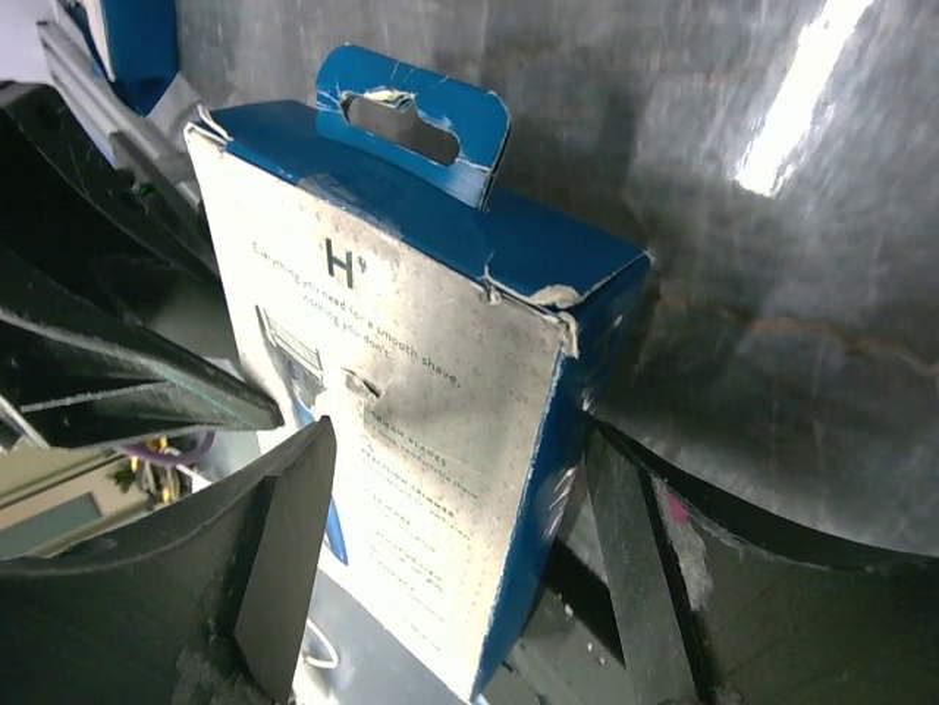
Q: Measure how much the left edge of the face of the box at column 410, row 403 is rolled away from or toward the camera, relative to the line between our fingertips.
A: 38 degrees away.
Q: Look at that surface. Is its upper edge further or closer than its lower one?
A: Closer.
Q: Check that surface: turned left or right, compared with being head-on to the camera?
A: Left.
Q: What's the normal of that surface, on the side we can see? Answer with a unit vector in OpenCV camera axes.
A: x=-0.61, y=0.47, z=-0.64
